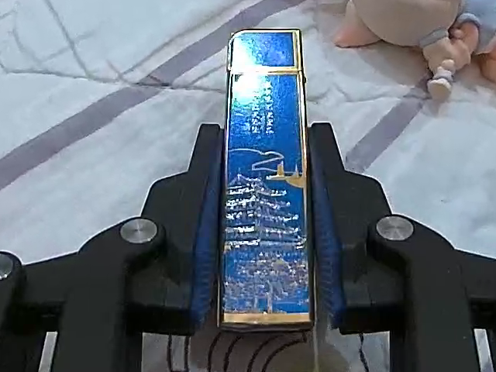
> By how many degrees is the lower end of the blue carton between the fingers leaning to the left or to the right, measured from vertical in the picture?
1 degree left
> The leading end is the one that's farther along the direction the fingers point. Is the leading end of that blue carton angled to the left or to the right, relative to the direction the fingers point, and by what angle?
2 degrees right
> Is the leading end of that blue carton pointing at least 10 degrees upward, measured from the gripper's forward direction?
yes
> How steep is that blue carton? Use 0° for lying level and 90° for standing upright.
2 degrees
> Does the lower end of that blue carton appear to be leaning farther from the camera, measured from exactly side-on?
no
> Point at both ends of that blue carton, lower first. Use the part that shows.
<262, 330> and <270, 30>
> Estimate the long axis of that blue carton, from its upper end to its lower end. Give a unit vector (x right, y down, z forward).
(-0.04, 0.90, -0.44)
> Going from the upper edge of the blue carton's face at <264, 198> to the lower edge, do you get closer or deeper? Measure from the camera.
closer
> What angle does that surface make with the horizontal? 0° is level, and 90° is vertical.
9 degrees
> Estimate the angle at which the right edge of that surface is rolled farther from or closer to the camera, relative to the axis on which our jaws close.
1 degree closer
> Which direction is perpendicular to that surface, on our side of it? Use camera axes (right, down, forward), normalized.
(-0.03, -0.45, -0.89)
